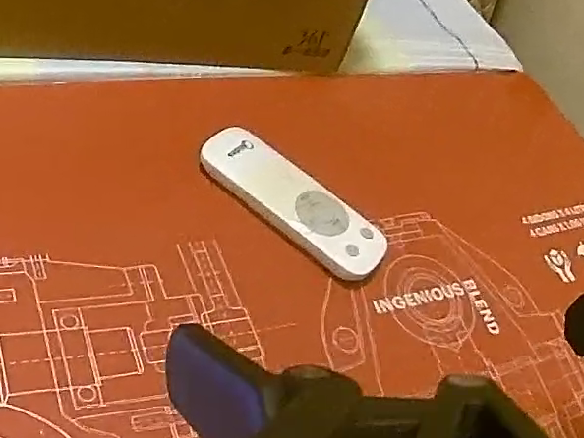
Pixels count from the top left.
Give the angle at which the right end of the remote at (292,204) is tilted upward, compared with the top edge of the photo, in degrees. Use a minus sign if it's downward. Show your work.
Ends: right (374,270); left (208,138)
Result: -38

